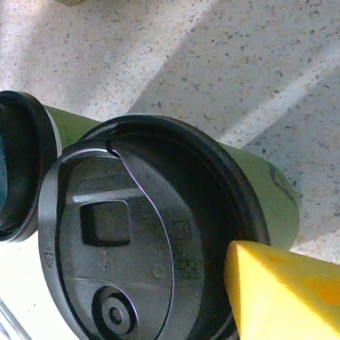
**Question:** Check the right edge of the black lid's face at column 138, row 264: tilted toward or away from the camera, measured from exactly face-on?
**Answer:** toward

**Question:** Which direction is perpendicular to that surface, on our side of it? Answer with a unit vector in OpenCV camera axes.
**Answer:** [-0.56, 0.02, -0.83]

